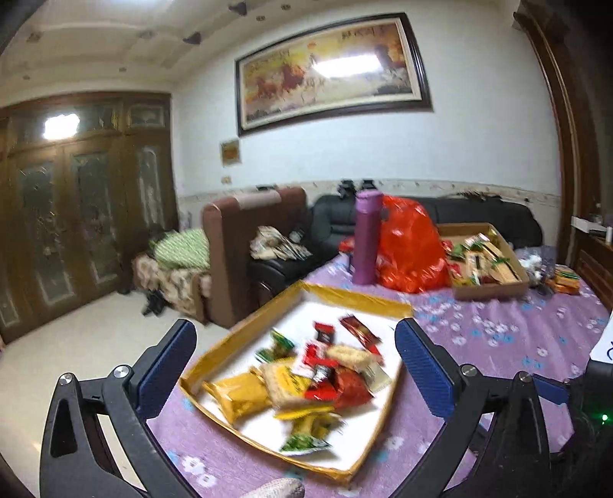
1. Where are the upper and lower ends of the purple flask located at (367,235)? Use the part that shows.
(370,184) and (361,285)
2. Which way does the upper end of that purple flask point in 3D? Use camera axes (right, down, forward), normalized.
x=0.05, y=-0.98, z=-0.18
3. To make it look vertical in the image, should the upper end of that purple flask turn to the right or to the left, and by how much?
Turn it left by 5°.
